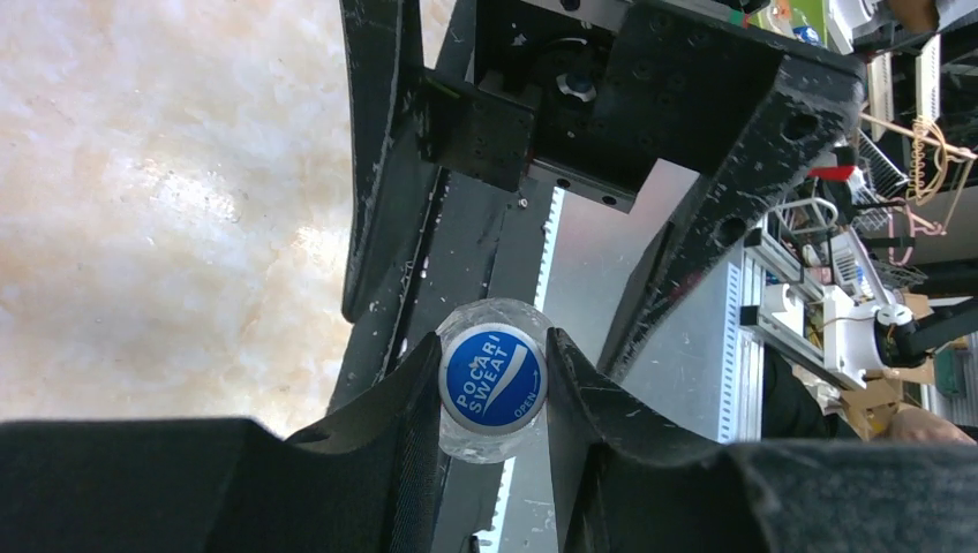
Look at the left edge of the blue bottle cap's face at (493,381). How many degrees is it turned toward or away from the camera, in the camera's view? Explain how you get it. Normal (right, down, forward): [0.01, -0.18, -0.98]
Result: Toward by 1 deg.
